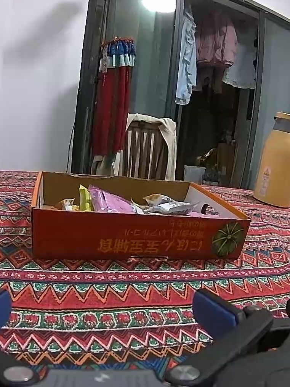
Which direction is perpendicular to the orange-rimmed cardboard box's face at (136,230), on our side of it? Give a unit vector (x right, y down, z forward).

[0.28, 0.34, -0.90]

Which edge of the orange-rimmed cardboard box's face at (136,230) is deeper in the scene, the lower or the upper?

Lower

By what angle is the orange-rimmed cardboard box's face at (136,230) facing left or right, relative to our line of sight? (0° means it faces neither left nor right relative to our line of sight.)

Right by 17°

